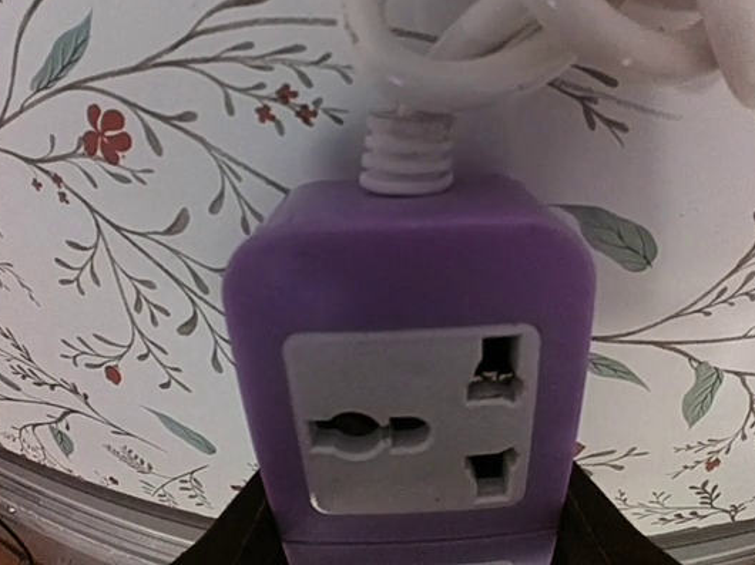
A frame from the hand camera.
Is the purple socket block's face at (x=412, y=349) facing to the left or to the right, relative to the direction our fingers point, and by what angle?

2° right

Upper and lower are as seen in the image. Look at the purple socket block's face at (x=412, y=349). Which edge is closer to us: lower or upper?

upper

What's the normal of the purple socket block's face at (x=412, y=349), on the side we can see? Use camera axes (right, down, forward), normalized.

x=-0.03, y=0.38, z=-0.93

